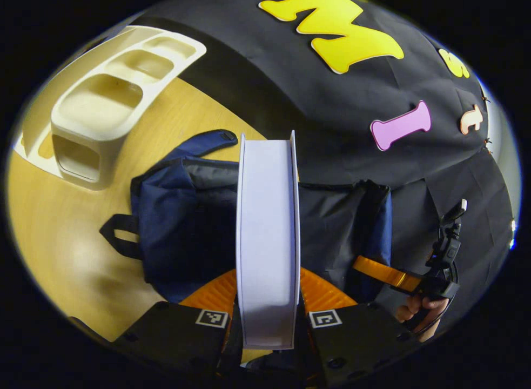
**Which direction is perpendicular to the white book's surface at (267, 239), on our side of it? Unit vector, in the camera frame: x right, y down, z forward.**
[-0.02, -0.27, -0.96]

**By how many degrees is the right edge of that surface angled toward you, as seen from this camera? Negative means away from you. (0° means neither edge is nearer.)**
1

